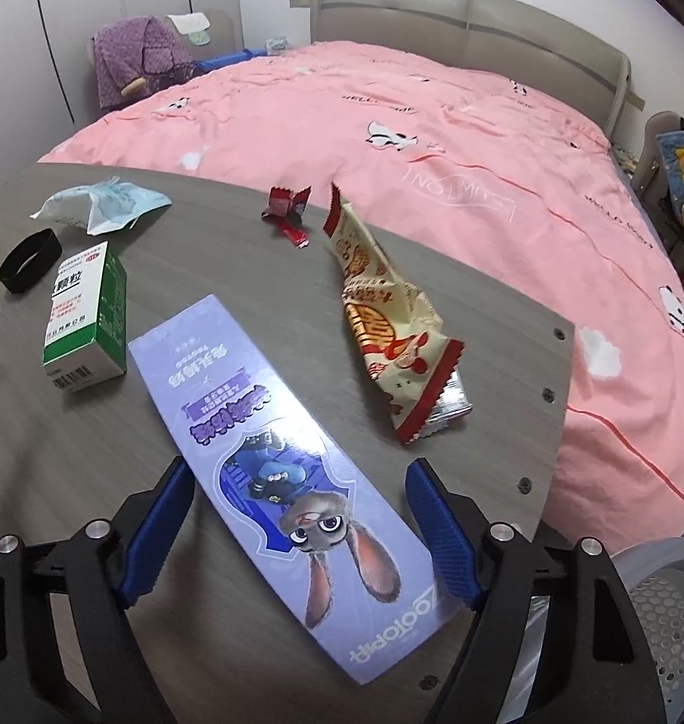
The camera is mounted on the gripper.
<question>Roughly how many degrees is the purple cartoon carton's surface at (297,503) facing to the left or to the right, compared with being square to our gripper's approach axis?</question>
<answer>5° left.</answer>
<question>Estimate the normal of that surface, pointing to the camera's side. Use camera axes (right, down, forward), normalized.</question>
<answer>[0.05, -0.50, -0.86]</answer>
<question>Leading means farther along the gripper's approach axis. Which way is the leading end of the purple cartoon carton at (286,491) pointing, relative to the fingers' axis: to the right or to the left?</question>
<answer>Left.</answer>
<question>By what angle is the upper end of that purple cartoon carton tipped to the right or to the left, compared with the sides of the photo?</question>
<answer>35° left.</answer>
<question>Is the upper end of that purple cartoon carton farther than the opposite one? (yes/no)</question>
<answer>Yes.</answer>
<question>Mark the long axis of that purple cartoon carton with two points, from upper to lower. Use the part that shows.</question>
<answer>(176,313) and (411,653)</answer>
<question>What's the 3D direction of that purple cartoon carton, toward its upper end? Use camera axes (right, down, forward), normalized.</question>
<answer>[-0.61, -0.70, 0.37]</answer>
